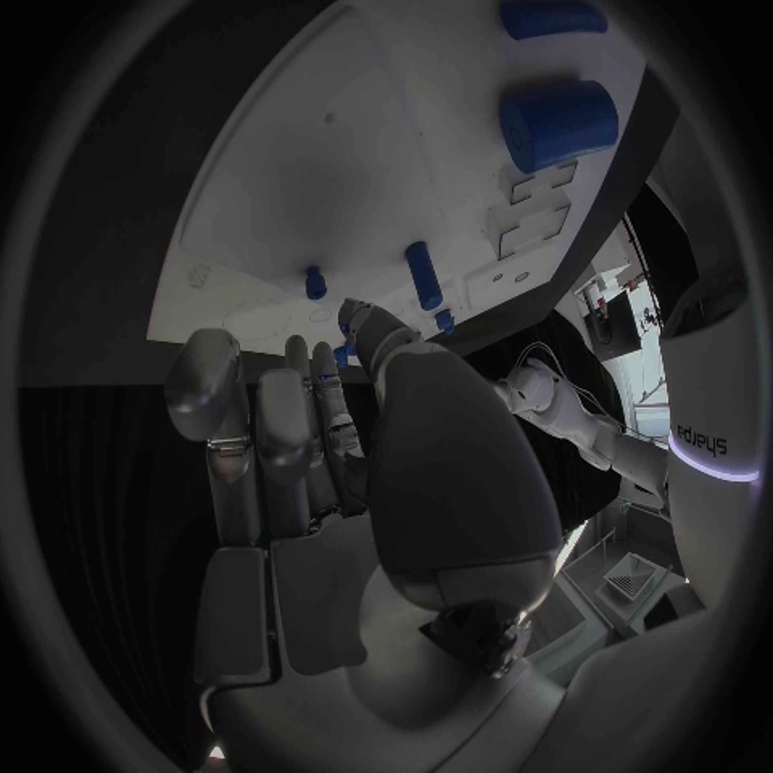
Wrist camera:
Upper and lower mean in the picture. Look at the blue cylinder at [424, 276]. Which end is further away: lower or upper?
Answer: the upper end
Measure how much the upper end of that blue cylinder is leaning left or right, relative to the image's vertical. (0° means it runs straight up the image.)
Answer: left by 17 deg
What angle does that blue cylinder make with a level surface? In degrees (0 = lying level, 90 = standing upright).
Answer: 88 deg
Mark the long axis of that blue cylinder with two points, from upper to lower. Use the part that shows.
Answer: [414, 243] and [433, 308]
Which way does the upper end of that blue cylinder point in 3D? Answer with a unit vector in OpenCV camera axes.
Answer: x=-0.27, y=-0.96, z=0.07
